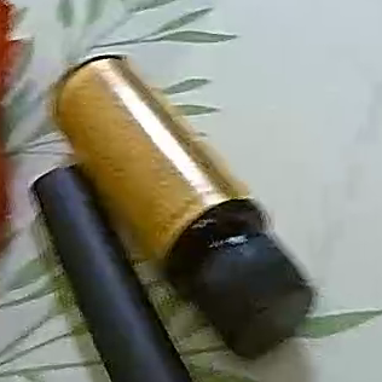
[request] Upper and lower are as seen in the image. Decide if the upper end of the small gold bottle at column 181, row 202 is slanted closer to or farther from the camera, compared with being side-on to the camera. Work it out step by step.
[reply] Ends: upper column 73, row 67; lower column 289, row 336
Axis, lower to upper (right, down, forward): [-0.56, -0.68, 0.48]
Result: farther
